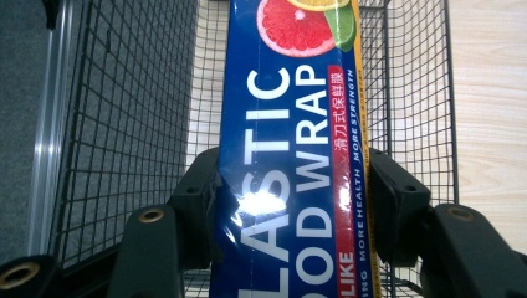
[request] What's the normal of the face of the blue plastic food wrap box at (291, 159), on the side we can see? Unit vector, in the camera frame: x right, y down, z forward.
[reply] [-0.09, -0.26, -0.96]
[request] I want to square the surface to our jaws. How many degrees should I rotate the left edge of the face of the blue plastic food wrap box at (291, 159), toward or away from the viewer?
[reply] turn it toward the viewer by 5 degrees
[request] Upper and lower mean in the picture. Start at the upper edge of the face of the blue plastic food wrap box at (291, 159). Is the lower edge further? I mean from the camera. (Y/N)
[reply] N
